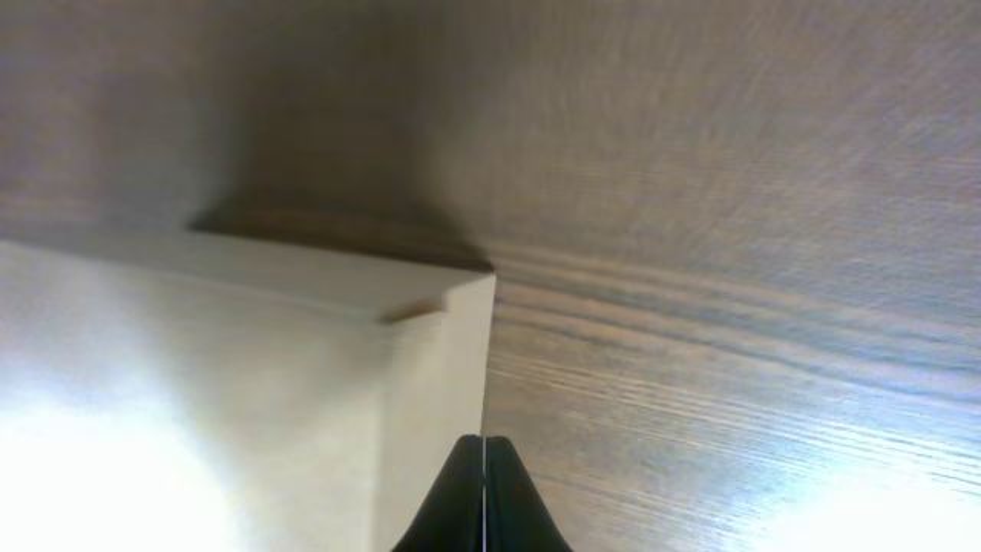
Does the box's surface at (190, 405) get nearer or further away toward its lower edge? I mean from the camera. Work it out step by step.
Normal (right, down, forward): (-0.31, 0.08, -0.95)
Result: Further away.
